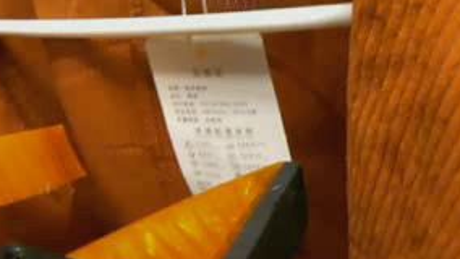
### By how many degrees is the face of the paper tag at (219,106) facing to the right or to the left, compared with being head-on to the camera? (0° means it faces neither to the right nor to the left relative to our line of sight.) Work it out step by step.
Normal (right, down, forward): (-0.40, 0.41, -0.82)
Result: 27 degrees left

